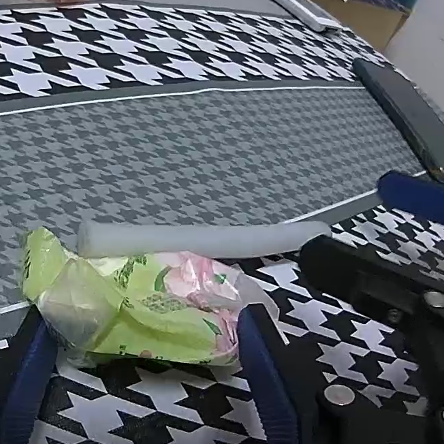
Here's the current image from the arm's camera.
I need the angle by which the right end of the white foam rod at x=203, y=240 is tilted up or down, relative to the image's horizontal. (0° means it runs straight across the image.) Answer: 0 deg
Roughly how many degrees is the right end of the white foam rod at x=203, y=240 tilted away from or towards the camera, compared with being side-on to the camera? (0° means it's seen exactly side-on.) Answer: 32 deg away
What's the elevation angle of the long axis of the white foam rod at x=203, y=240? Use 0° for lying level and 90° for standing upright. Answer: 4 deg
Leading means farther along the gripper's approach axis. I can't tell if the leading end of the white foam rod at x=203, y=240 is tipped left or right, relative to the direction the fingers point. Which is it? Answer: right
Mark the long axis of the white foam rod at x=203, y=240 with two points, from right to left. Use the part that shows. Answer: x=330, y=239 and x=77, y=240
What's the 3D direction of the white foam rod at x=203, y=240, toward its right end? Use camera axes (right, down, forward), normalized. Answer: x=0.85, y=0.02, z=0.52
